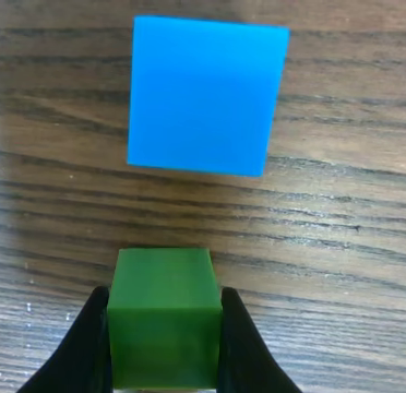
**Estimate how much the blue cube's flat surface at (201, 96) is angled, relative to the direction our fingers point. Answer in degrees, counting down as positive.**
-11

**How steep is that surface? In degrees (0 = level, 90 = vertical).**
4°

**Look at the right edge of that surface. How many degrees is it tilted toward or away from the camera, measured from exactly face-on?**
Away by 1°

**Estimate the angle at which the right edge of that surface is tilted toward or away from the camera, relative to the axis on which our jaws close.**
Toward by 4°

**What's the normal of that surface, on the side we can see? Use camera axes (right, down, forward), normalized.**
[0.02, 0.29, -0.96]

